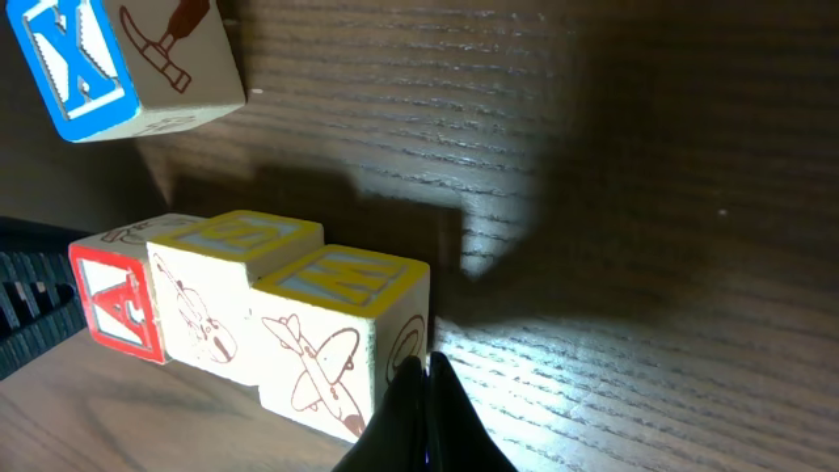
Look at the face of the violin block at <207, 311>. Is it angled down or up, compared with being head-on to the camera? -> Down
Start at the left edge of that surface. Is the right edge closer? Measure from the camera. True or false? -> True
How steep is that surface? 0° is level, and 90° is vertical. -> 0°
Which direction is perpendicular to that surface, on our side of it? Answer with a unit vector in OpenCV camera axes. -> [-0.35, 0.31, -0.88]
